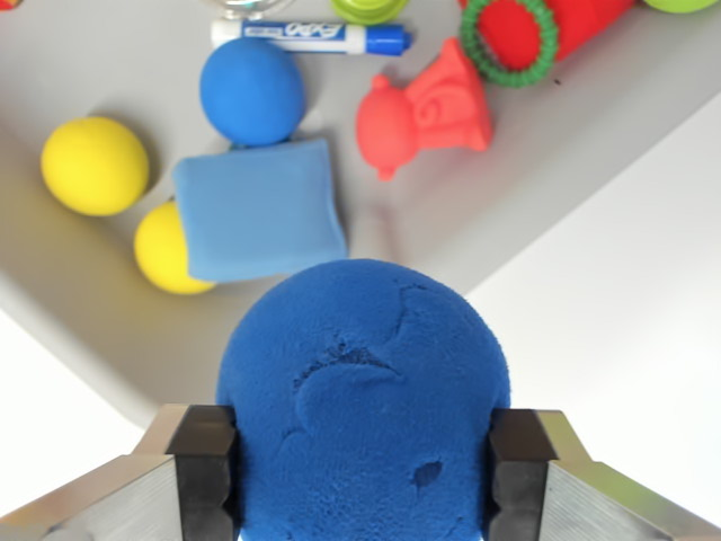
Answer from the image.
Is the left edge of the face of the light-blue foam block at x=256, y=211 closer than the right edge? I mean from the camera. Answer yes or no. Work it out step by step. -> Normal (right, down, forward): x=0.40, y=-0.10, z=-0.91
Result: Yes
